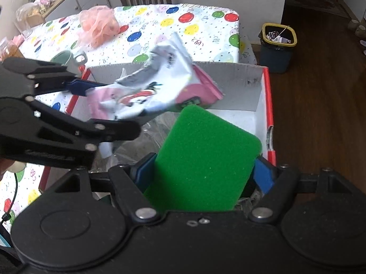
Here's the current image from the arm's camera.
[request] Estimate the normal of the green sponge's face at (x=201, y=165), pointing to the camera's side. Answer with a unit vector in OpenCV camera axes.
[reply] (-0.06, -0.11, -0.99)
